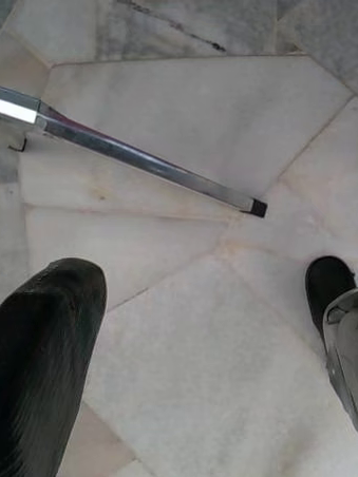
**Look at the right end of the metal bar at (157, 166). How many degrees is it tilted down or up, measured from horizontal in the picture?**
23 deg down.

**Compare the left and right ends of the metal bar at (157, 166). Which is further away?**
Right.

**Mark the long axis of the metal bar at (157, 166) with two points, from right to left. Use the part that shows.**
(266, 212) and (37, 116)

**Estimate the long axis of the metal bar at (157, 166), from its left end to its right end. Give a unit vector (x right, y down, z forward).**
[0.73, 0.20, 0.66]

